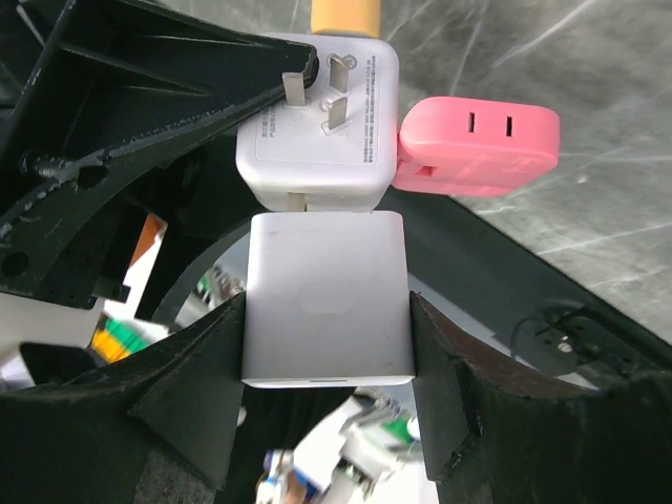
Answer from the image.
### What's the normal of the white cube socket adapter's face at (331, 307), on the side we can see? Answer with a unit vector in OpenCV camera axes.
(0.00, -0.34, -0.94)

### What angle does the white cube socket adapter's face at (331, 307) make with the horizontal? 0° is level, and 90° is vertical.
77°

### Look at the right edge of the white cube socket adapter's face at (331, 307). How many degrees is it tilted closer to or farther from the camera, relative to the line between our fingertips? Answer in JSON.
{"direction": "farther", "degrees": 2}

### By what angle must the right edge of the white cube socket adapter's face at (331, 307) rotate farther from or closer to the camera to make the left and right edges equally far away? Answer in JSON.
{"turn": "farther", "degrees": 1}

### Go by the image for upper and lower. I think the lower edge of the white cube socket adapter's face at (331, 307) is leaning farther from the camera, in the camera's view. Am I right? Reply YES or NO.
NO

